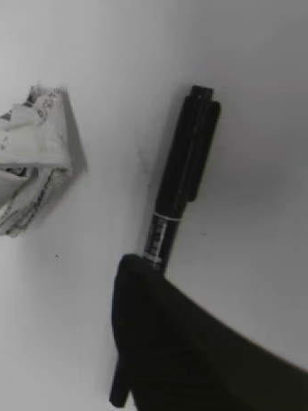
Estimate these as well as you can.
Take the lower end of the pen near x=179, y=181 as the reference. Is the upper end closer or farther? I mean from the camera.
Closer.
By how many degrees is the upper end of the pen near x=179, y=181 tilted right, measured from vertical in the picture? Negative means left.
18
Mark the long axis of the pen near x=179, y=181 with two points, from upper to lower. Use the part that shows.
x=209, y=88 and x=151, y=269
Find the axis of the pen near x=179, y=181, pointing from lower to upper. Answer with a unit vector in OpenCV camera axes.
(0.27, -0.94, -0.22)
